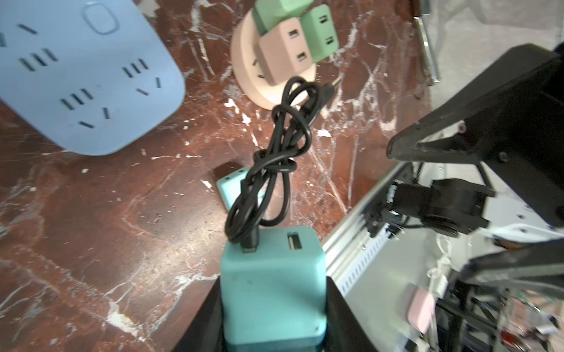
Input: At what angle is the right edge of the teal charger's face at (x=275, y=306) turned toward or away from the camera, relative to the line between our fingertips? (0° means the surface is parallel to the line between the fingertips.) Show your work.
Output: Normal (right, down, forward): [0.07, 0.16, -0.98]
Line between the fingertips: [1.00, 0.00, 0.02]
Result: 3 degrees away.
